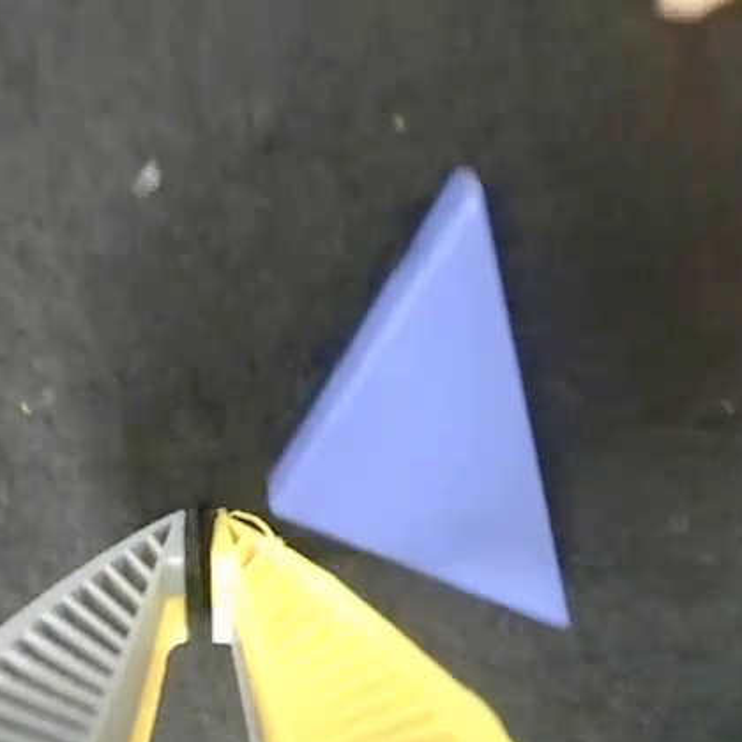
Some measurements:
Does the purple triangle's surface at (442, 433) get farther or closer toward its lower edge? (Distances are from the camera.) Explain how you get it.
Normal (right, down, forward): [0.19, 0.44, -0.88]
Result: farther
